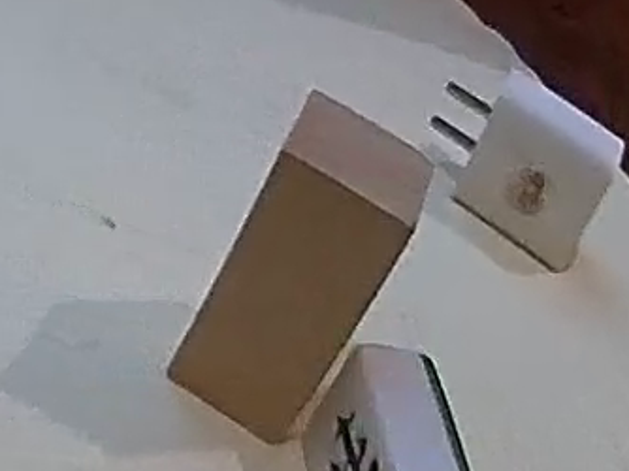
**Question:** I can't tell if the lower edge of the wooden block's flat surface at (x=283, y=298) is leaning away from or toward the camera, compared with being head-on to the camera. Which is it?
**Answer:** Away

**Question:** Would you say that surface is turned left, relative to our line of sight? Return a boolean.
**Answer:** True

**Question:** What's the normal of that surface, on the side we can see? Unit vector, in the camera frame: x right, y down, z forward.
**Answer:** x=-0.26, y=0.43, z=-0.86

